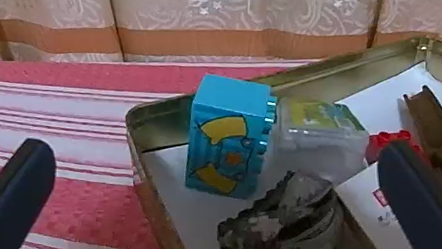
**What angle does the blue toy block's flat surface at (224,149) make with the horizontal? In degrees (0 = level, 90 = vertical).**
89°

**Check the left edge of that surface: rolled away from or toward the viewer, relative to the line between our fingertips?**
away

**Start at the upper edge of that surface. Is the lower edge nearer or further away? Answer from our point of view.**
further away

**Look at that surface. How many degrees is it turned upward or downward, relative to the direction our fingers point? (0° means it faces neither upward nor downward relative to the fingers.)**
down by 8°

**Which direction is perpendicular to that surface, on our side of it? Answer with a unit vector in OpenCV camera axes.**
x=-0.16, y=0.59, z=-0.79

